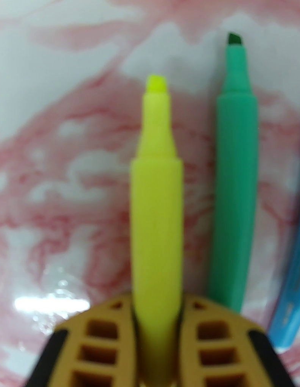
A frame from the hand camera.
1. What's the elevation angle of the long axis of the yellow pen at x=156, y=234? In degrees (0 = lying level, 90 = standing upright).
11°.
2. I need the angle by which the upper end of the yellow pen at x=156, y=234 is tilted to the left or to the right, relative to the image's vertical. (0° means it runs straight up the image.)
0°.
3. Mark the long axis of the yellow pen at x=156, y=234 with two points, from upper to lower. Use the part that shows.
x=156, y=75 and x=158, y=386
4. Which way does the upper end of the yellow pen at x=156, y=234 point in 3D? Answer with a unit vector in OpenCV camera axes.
(0.00, -1.00, 0.02)
